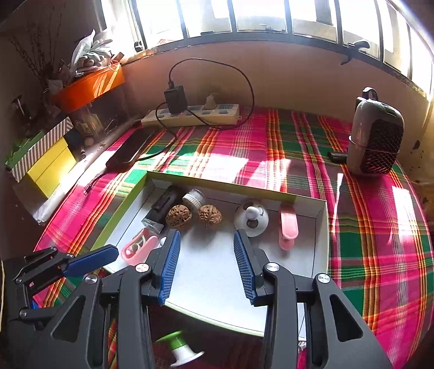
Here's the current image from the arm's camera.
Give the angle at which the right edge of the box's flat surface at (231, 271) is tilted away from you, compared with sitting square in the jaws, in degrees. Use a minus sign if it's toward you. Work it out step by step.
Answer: Normal (right, down, forward): (-0.11, -0.68, -0.72)
Line between the fingertips: (1.00, 0.00, 0.07)
Result: -10
